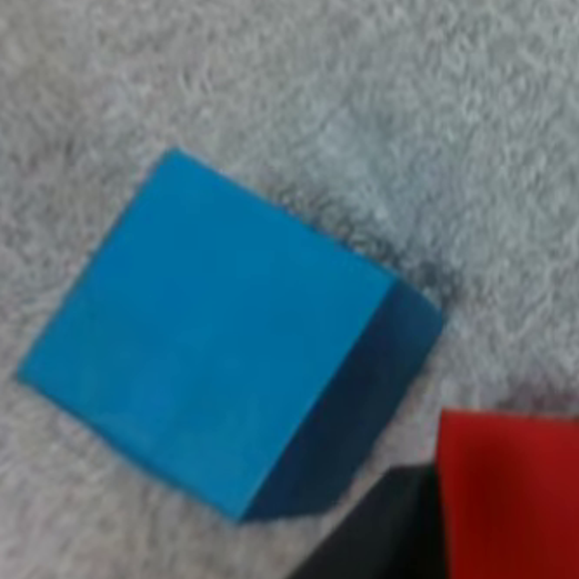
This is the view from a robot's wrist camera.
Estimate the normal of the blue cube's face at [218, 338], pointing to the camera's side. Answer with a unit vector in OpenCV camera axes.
(-0.30, -0.20, -0.93)
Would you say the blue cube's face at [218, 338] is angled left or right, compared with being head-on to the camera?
Left.
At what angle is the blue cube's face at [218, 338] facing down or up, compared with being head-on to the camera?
10 deg up.
